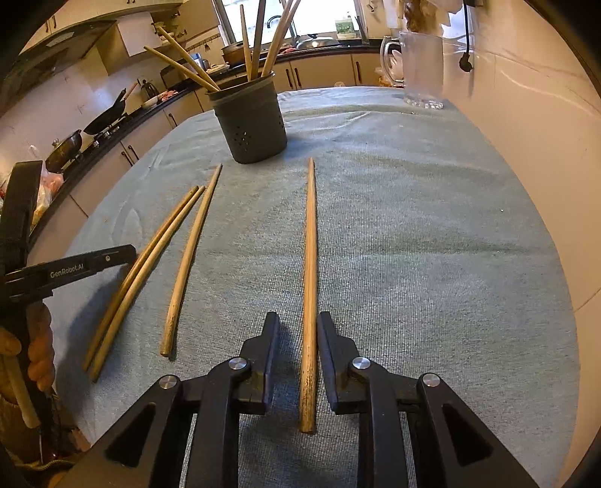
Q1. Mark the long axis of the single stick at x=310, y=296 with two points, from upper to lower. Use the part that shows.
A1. x=311, y=157 and x=306, y=434

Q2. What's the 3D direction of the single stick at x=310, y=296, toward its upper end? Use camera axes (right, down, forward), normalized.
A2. x=0.04, y=-0.77, z=0.64

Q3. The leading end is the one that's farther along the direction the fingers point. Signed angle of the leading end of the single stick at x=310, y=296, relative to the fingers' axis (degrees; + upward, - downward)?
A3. 39

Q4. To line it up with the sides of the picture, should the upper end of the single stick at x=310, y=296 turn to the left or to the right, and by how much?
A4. turn it 1 deg left

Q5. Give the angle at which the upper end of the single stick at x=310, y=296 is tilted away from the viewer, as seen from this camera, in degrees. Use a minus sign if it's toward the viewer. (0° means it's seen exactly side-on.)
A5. 40

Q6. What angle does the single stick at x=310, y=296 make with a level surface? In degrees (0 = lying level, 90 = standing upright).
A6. 1 deg

